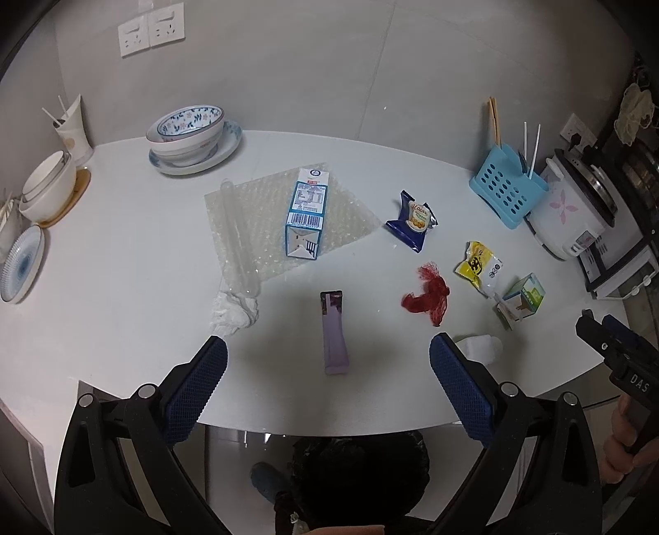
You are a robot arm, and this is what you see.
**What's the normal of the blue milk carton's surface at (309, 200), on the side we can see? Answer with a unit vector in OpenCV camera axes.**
[0.14, -0.52, -0.84]

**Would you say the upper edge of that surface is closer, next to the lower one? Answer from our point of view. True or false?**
False

